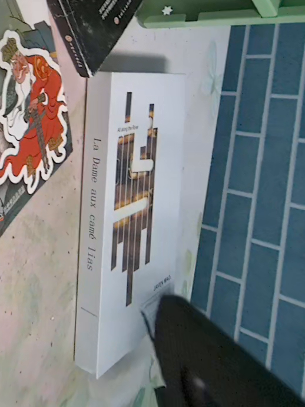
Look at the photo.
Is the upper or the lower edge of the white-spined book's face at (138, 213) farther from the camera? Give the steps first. Normal (right, down, forward): [0.90, 0.22, -0.38]
Result: the lower edge
